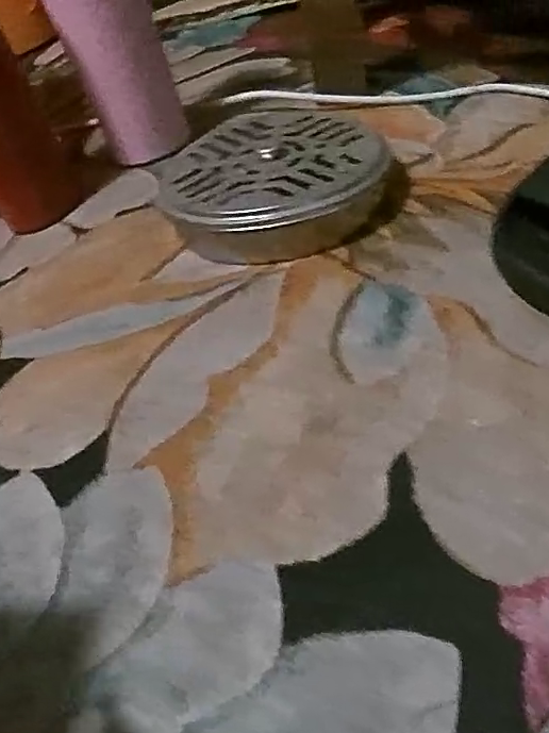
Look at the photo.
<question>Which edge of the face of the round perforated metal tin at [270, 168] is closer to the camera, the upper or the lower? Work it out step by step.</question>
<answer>Normal (right, down, forward): [-0.20, -0.66, -0.73]
Result: Lower</answer>
